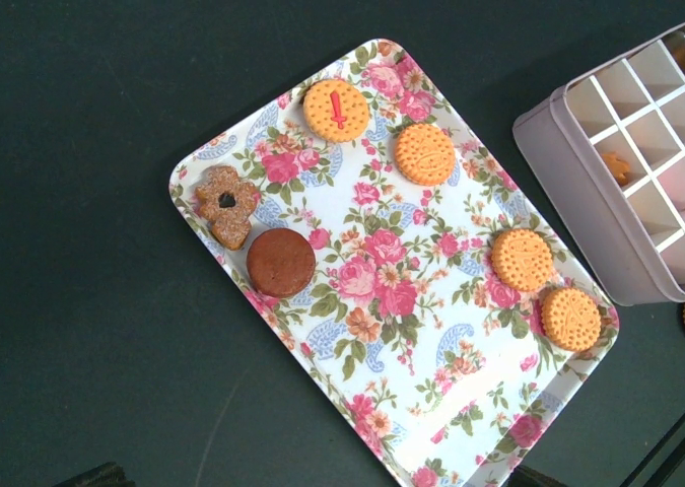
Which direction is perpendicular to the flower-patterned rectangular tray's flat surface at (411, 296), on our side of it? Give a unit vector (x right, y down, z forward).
x=0.29, y=-0.21, z=-0.93
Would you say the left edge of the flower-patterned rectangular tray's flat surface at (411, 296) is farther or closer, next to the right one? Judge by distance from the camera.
Closer.
